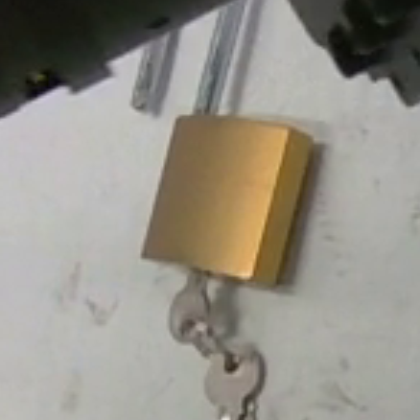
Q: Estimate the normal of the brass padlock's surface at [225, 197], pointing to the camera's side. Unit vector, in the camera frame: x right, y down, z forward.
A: x=-0.78, y=-0.27, z=-0.56
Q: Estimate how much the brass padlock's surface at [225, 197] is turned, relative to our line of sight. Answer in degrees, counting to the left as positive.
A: 54
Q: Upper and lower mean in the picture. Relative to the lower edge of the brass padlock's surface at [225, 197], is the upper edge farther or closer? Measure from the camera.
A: farther
